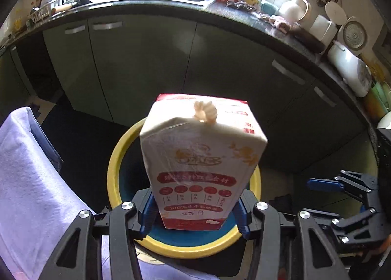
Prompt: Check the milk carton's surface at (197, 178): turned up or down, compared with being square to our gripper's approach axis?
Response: down

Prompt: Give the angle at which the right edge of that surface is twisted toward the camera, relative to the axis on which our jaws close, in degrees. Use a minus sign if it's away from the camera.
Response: 2

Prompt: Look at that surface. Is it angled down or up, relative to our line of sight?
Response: down

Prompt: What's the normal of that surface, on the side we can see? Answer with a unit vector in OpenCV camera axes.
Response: [-0.01, 0.60, -0.80]

